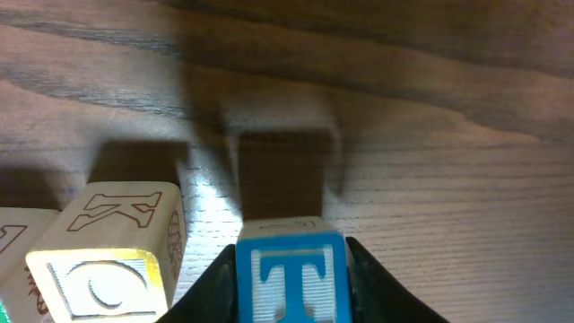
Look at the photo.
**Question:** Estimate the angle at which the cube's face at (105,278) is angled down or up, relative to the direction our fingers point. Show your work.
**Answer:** Normal (right, down, forward): (0.12, 0.47, -0.88)
Fingers: (0.00, -0.42, 0.91)
Result: Down by 3 deg

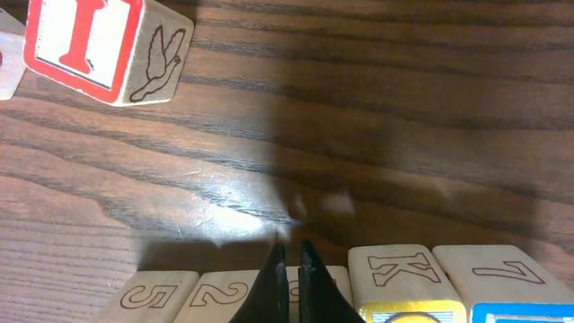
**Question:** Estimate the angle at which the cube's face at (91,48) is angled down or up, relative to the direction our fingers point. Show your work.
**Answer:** Normal (right, down, forward): (-0.09, 0.25, -0.96)
Fingers: (0.00, -0.42, 0.91)
Result: Up by 10 deg

